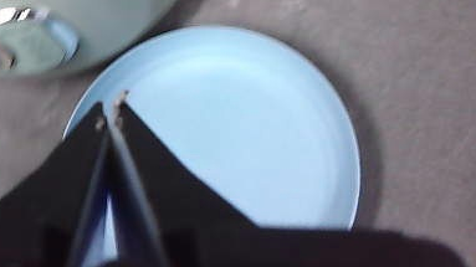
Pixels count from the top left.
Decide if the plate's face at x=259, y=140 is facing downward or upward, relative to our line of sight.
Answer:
up
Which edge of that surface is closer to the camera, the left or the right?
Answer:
right
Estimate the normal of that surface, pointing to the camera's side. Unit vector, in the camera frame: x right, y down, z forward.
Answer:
(-0.23, -0.31, -0.92)
